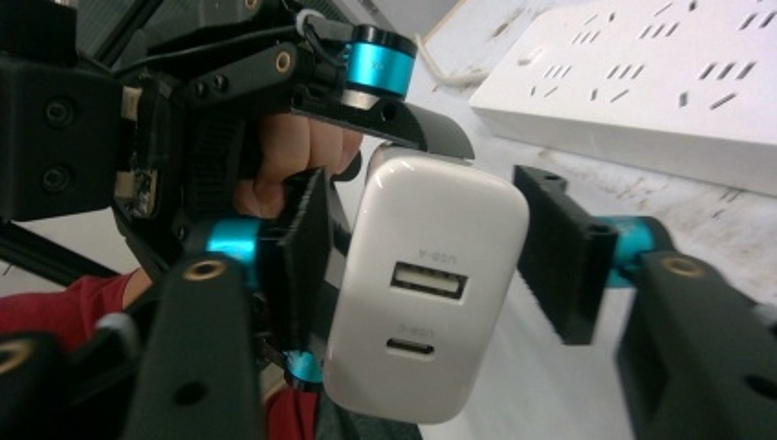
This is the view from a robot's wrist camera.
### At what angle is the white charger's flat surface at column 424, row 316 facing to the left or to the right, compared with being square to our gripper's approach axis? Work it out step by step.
Normal (right, down, forward): [0.01, 0.22, -0.97]
Fingers: [-0.01, -0.31, 0.95]
Result: 0°

